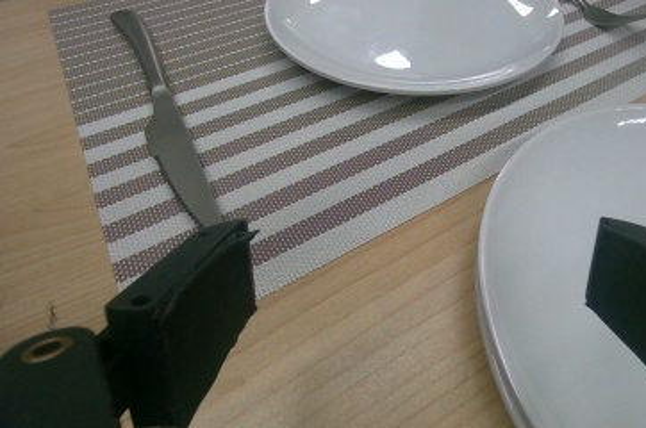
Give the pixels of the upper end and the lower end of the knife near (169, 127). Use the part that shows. (130, 9) and (203, 227)
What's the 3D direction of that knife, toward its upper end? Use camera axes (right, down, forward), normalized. [-0.40, -0.72, 0.56]
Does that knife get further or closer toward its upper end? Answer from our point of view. further
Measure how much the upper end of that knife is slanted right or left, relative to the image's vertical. 18° left
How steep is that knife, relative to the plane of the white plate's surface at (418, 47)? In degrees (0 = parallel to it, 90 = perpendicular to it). 1°
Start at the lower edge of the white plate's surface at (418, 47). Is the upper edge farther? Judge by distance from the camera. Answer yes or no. yes
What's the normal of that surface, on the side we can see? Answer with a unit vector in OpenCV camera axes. [-0.10, -0.59, -0.80]
